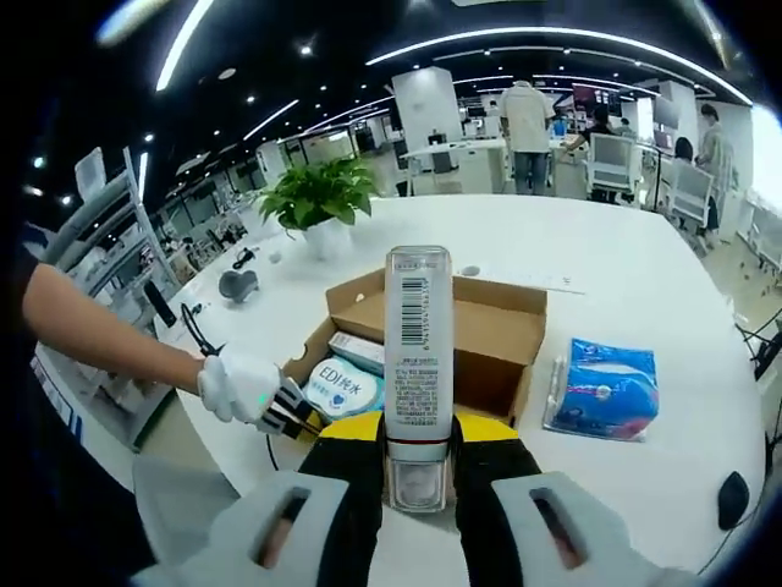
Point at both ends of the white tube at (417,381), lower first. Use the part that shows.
(415,514) and (418,246)
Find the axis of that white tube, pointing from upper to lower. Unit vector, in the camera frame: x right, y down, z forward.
[-0.02, 0.99, -0.12]
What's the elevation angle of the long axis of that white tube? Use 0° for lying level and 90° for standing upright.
45°.
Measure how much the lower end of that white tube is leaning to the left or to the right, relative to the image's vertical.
1° left.
